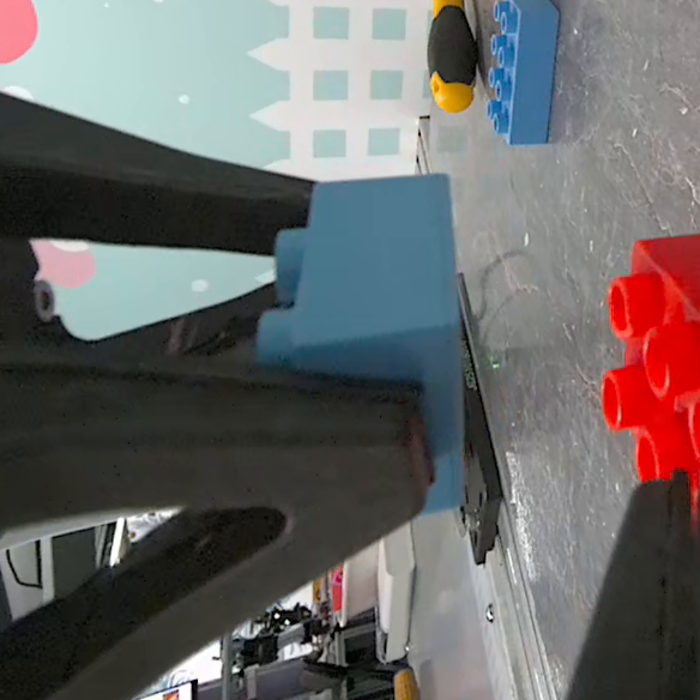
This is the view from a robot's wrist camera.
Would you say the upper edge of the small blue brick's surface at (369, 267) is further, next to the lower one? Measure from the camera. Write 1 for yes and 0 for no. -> 1
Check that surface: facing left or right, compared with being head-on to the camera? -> Left.
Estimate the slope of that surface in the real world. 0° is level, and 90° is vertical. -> 82 deg.
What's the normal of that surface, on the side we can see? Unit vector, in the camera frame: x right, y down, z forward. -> x=-0.16, y=-0.69, z=-0.71
